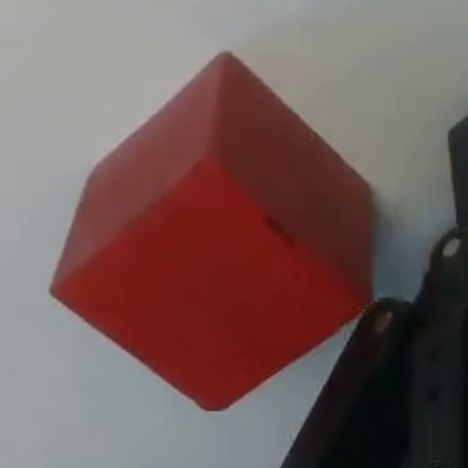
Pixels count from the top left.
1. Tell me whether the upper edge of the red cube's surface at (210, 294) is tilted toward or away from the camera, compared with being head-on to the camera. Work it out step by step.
Normal (right, down, forward): (-0.07, 0.56, -0.83)
Result: toward
